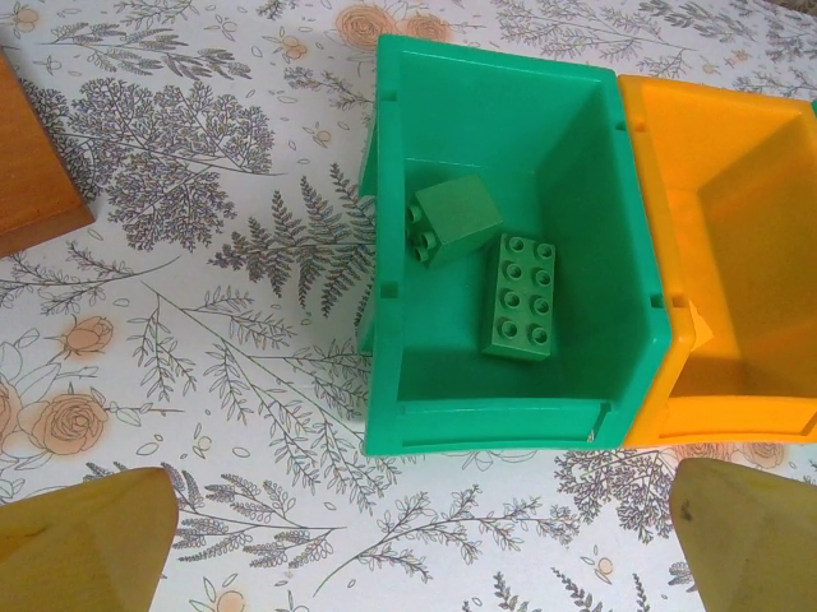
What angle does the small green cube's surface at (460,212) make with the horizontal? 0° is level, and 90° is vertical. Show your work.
Normal (right, down, forward): x=0.18, y=-0.30, z=-0.94
Up: x=0.20, y=-0.33, z=-0.92
Result: 2 deg
